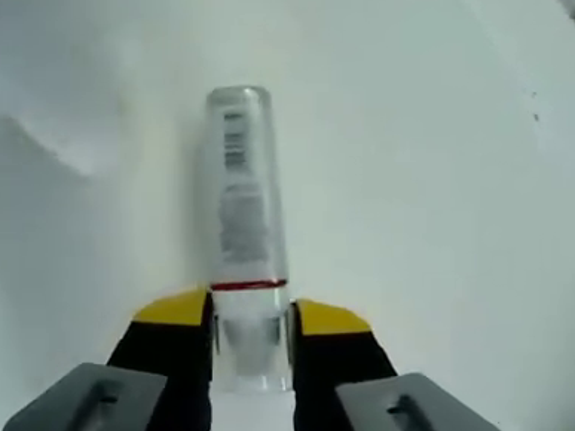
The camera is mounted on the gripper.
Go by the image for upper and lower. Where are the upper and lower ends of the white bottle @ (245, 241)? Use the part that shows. (233, 87) and (259, 393)
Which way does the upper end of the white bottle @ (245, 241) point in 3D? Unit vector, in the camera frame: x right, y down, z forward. x=-0.12, y=-0.98, z=0.19
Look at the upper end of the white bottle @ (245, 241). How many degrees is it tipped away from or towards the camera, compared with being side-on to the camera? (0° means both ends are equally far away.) 9 degrees away from the camera
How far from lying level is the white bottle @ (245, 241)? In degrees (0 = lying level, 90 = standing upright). 5 degrees
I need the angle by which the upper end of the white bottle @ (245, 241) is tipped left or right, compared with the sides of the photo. 5 degrees left
